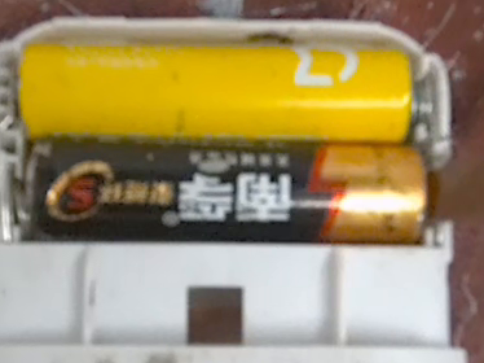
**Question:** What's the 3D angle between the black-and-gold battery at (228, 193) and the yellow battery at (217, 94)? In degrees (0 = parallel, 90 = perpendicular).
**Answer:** 1 degree.

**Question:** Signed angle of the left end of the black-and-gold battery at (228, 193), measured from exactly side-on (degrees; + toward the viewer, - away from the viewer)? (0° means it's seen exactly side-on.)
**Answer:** 2

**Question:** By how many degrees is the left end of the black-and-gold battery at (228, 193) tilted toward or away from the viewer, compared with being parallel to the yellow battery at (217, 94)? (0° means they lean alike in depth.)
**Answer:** Toward by 1 degree.

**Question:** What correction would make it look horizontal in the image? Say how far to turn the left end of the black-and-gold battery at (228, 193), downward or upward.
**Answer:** Turn it down by 1 degree.

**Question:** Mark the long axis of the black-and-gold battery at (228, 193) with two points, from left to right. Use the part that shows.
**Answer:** (29, 191) and (429, 196)

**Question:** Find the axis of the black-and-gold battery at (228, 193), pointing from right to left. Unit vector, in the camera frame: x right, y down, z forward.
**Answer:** (-1.00, -0.01, -0.04)

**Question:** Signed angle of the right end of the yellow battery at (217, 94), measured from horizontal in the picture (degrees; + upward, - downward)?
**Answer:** 0

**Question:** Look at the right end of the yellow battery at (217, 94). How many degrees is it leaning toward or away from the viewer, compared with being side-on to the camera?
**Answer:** 0 degrees.

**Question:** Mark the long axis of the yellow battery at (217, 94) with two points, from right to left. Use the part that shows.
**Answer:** (415, 93) and (19, 94)

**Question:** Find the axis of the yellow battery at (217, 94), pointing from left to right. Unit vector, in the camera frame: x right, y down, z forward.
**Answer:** (1.00, 0.00, 0.02)

